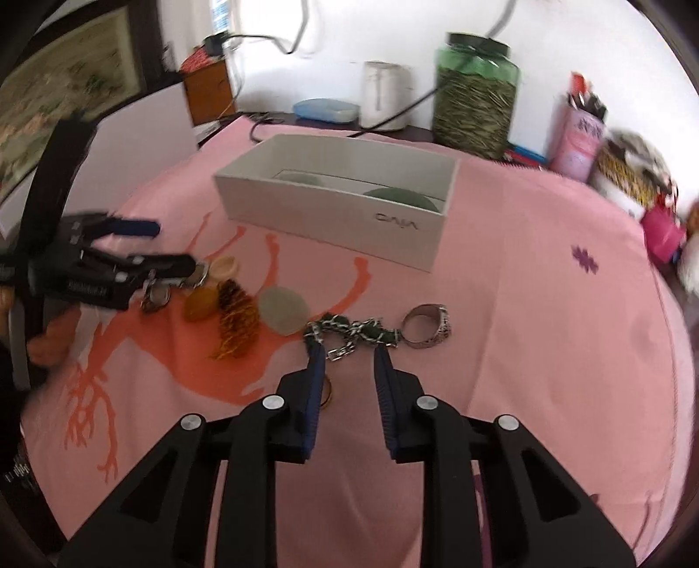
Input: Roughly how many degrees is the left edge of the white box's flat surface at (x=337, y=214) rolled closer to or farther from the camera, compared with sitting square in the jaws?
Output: farther by 24°
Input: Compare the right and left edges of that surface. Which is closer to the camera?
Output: right
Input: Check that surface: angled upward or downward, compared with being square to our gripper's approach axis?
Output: down
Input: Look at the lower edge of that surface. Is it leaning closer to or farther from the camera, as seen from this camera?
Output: farther
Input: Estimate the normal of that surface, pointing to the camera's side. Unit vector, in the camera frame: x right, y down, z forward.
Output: [-0.41, 0.70, -0.58]
